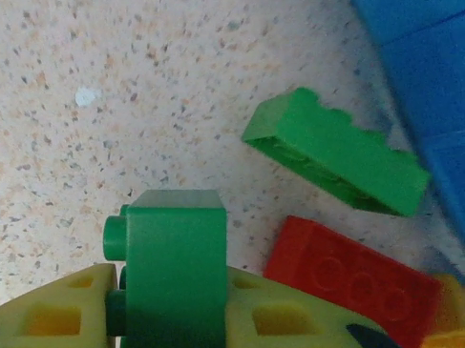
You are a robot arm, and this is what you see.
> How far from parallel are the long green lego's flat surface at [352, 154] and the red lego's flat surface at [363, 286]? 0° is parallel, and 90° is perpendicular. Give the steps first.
Normal (right, down, forward): [0.31, 0.04, -0.95]
Other normal: [0.35, 0.01, -0.94]
Result: 3 degrees
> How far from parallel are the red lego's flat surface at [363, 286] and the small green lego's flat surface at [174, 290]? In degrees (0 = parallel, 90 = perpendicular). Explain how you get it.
Normal (right, down, forward): [0.35, 0.01, -0.94]
Other normal: [0.20, 0.10, -0.97]
Result: 10 degrees
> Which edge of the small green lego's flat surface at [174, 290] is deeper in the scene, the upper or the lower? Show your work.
Normal (right, down, forward): [0.20, 0.10, -0.97]
Result: Lower
